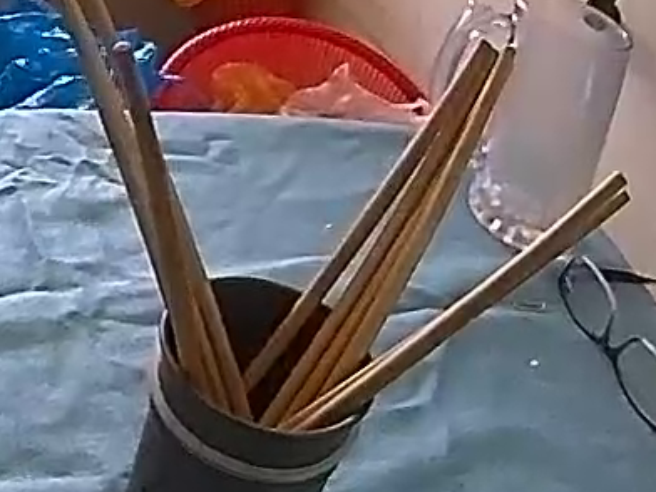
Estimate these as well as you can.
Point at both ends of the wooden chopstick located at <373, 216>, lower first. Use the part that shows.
<246, 384> and <490, 44>

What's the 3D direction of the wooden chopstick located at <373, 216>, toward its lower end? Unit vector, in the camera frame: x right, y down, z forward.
x=-0.62, y=0.78, z=0.12

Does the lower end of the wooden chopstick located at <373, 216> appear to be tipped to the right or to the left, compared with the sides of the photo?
to the left

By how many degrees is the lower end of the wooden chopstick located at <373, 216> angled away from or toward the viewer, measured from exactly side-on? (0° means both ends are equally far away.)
away from the viewer by 4°

